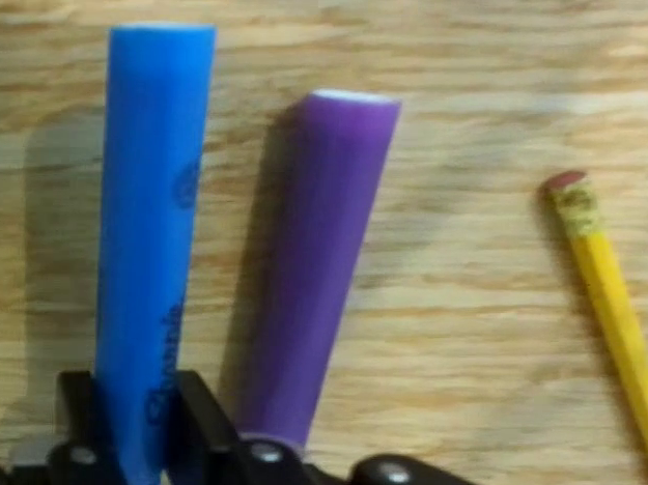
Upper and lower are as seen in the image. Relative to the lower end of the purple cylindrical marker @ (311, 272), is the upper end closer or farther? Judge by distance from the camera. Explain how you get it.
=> Ends: upper (354, 91); lower (271, 440)
Axis, lower to upper (right, down, forward): x=0.19, y=-0.95, z=-0.26
Result: Closer
